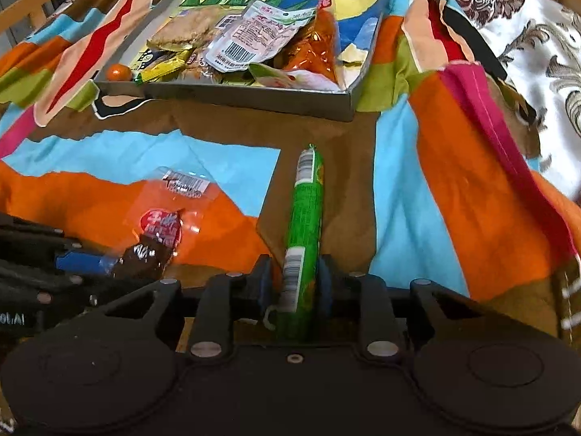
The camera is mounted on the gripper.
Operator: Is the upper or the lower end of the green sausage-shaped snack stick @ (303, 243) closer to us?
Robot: lower
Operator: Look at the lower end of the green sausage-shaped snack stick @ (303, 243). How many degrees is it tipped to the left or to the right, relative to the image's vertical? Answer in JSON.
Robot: {"direction": "left", "degrees": 5}
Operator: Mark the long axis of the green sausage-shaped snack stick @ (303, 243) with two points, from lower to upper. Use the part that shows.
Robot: (294, 340) and (312, 144)
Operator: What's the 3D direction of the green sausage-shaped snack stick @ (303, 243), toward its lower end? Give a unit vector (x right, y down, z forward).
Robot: (-0.10, 0.67, -0.74)
